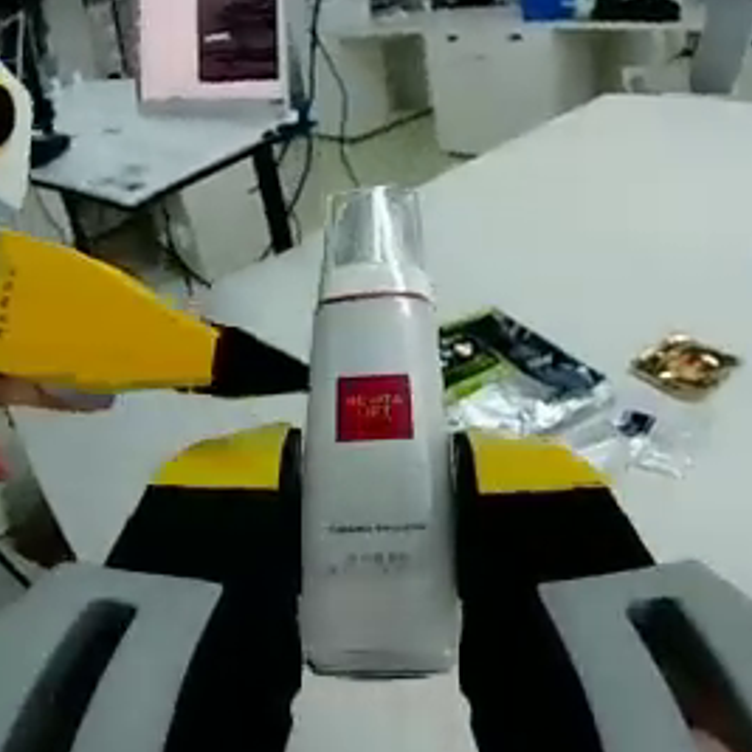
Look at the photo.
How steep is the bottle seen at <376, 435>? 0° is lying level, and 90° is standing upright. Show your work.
Ends: upper <373, 187>; lower <380, 677>
Axis, lower to upper (right, down, forward): x=-0.01, y=-0.85, z=0.53
Up: x=-0.14, y=-0.78, z=-0.60
Result: 20 degrees

